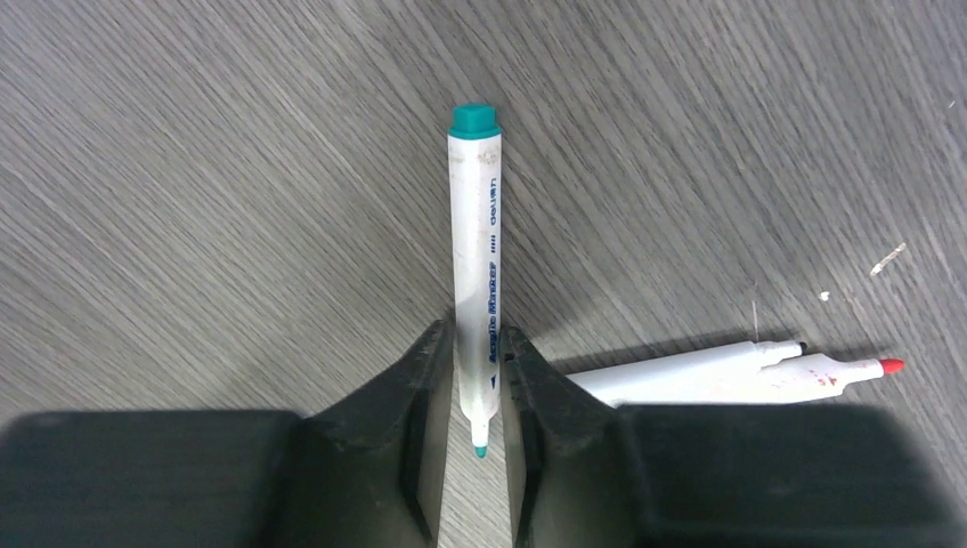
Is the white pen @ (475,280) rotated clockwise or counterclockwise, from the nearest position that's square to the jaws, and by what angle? 0 deg
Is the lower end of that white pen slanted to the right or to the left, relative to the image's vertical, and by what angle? 1 deg to the right
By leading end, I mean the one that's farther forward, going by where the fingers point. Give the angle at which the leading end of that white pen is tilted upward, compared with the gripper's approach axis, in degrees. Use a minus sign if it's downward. 67
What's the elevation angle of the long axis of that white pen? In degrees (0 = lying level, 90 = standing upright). 2 deg
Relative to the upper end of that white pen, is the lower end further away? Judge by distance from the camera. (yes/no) yes
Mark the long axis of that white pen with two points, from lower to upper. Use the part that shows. (478,457) and (473,104)
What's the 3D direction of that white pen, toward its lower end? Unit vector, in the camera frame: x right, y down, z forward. [0.01, 0.90, 0.44]
